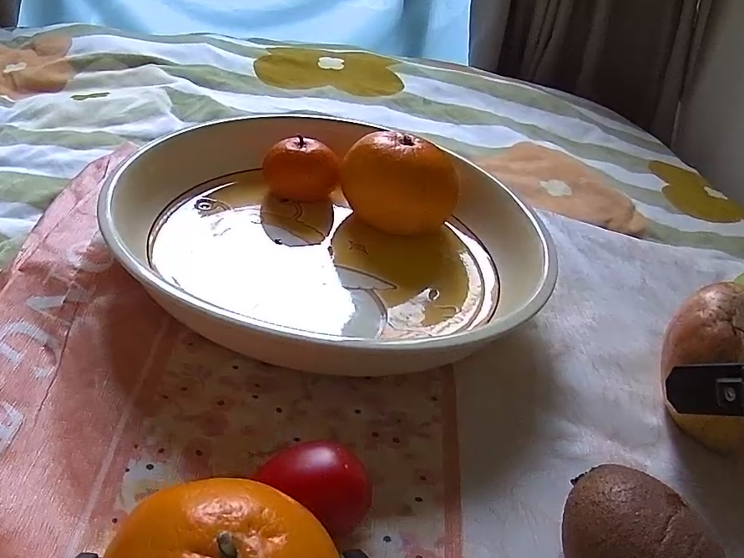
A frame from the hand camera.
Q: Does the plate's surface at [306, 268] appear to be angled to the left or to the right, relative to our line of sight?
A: Right.
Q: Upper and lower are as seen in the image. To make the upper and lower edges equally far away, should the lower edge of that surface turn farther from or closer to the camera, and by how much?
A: Turn it farther from the camera by 54 deg.
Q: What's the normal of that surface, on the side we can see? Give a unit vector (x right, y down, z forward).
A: (0.18, -0.80, -0.58)
